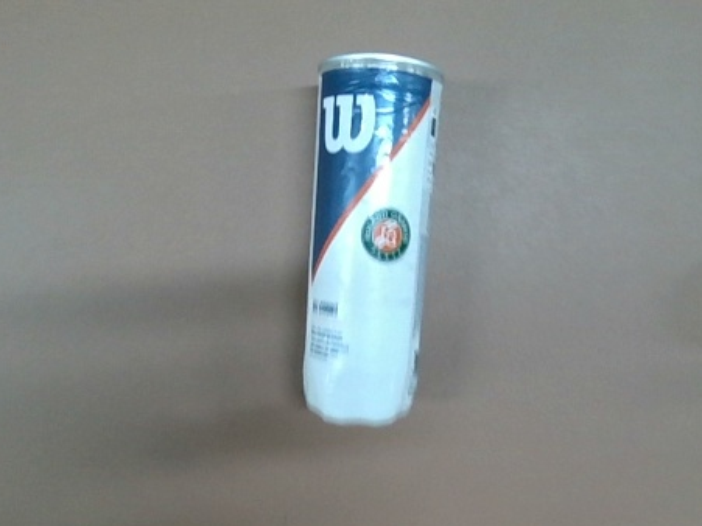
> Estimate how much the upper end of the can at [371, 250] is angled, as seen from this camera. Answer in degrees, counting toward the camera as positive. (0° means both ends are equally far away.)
3
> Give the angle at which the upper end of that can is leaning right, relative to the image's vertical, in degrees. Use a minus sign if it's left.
4
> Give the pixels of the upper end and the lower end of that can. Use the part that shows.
[383, 54] and [359, 425]
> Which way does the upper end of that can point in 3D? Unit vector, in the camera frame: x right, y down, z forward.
(0.06, -1.00, -0.07)
